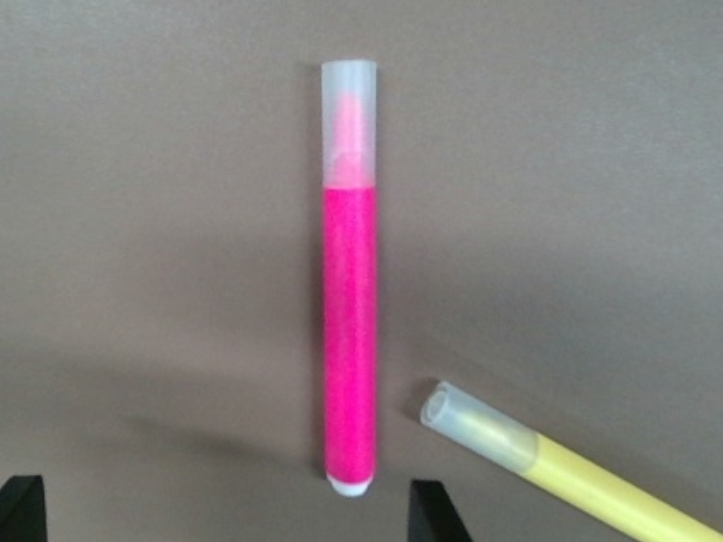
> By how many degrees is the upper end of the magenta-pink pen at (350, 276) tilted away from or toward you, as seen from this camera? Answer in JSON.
{"direction": "toward", "degrees": 14}
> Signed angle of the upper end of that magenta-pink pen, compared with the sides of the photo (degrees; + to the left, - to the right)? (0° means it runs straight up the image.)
0
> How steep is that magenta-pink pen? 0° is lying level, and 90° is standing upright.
0°
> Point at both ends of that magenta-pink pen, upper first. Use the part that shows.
(349, 60) and (350, 495)
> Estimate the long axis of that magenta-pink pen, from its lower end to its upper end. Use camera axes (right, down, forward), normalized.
x=0.00, y=-0.98, z=-0.21
